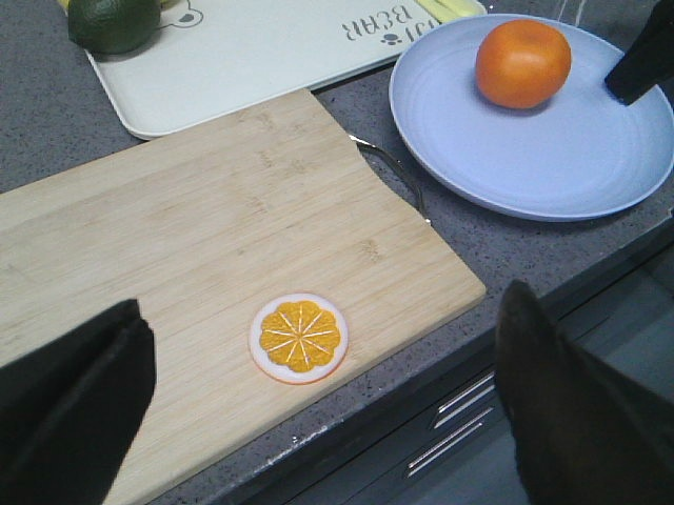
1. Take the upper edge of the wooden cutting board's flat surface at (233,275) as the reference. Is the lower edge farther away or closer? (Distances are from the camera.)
closer
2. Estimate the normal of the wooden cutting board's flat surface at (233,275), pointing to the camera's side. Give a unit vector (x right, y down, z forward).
[0.02, -0.57, -0.82]
